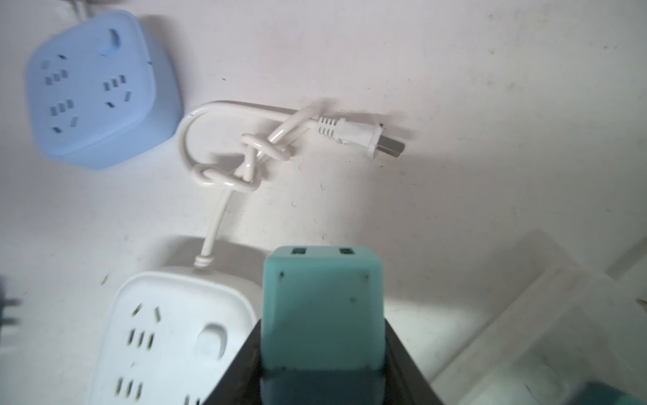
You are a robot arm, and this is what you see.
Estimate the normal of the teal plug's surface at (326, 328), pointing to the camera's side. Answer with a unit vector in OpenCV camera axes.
[0.05, -0.03, -1.00]
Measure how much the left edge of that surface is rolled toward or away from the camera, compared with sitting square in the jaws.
Toward by 2 degrees
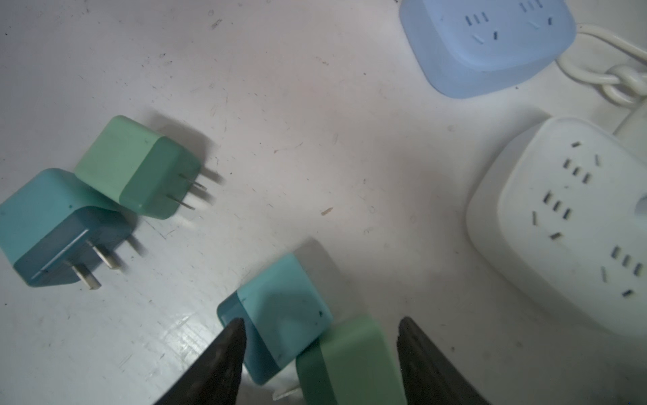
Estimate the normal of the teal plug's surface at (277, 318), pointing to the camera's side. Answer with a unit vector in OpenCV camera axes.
[0.11, -0.23, -0.97]
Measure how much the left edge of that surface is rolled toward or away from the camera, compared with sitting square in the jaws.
Toward by 6 degrees
